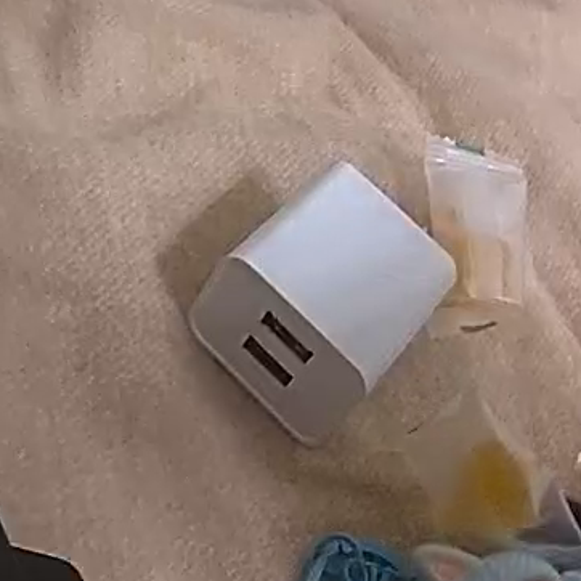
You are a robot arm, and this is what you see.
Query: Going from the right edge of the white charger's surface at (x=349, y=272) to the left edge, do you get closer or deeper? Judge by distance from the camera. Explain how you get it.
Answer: Normal (right, down, forward): (0.43, -0.56, -0.71)
Result: closer
